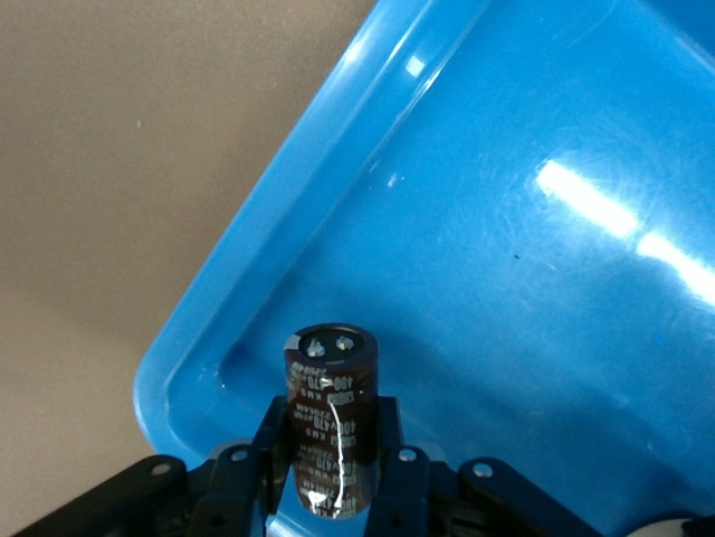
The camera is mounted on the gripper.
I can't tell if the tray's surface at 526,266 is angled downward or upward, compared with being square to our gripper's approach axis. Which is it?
downward
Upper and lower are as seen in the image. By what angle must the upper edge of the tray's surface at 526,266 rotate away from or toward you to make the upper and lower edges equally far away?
turn it 16 degrees away from me
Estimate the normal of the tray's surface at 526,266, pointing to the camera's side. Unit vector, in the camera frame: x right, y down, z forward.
[-0.11, 0.27, -0.96]
